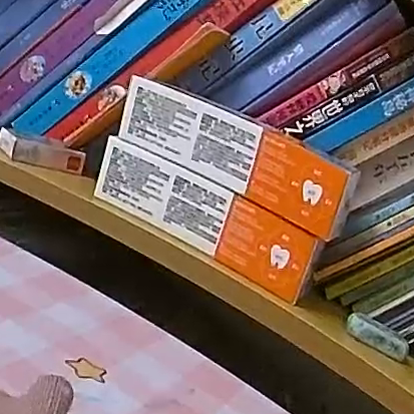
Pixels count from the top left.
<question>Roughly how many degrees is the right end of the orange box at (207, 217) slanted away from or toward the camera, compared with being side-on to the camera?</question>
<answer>15 deg toward the camera</answer>
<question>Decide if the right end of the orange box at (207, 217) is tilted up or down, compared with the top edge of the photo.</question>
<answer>down</answer>
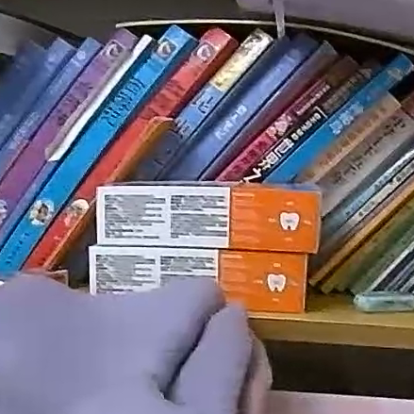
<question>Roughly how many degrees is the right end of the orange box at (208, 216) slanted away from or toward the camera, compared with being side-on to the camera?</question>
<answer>11 deg toward the camera</answer>
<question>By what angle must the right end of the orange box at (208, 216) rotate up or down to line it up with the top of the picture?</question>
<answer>turn it 3 deg up</answer>
